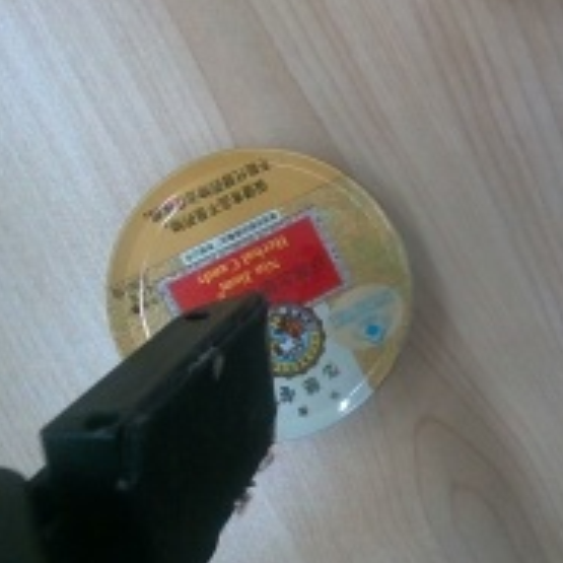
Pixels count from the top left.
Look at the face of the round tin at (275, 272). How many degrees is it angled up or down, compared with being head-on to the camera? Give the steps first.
Normal (right, down, forward): x=-0.13, y=0.01, z=-0.99
Result: 0°

